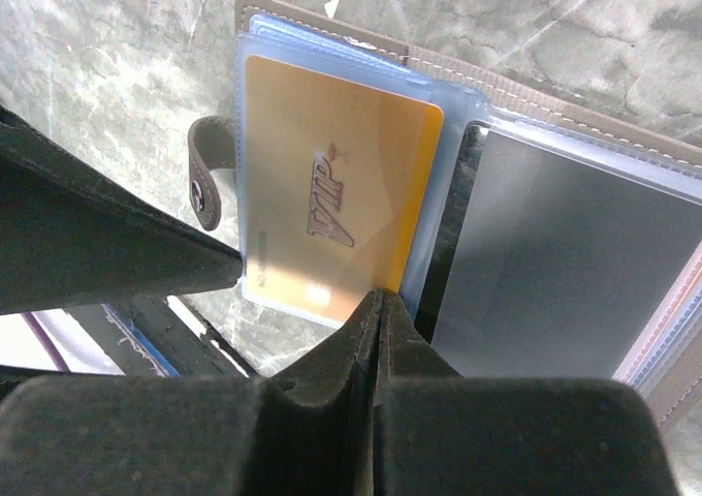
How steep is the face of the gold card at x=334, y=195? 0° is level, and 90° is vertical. 16°
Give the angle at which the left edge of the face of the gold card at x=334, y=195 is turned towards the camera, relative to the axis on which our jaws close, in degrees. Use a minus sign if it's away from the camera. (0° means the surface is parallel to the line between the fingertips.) -16
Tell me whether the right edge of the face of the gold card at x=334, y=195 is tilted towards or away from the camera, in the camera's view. towards
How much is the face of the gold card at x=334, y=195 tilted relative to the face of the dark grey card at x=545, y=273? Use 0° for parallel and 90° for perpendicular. 10°
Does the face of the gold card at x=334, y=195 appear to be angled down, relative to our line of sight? yes
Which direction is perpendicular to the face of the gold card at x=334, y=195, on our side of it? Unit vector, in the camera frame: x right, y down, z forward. [-0.36, 0.53, -0.77]
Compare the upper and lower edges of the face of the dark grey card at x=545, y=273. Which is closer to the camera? upper
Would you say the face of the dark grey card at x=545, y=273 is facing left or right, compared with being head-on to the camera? left
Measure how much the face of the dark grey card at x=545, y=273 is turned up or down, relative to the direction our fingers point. up by 24°
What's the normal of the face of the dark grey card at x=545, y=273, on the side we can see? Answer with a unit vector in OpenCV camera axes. [-0.49, 0.40, -0.77]
